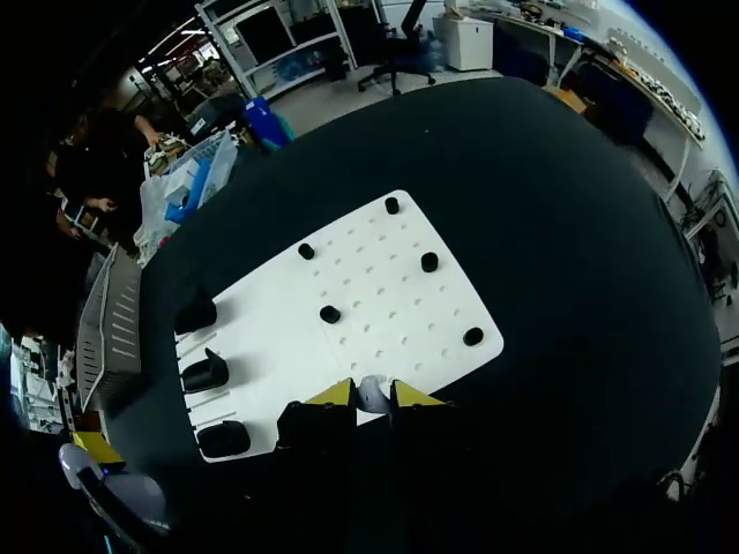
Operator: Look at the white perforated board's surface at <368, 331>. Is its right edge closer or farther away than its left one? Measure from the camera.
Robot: Closer
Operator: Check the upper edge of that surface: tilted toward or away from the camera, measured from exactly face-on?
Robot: Away
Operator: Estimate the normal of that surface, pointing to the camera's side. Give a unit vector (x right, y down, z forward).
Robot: x=-0.22, y=-0.36, z=-0.91
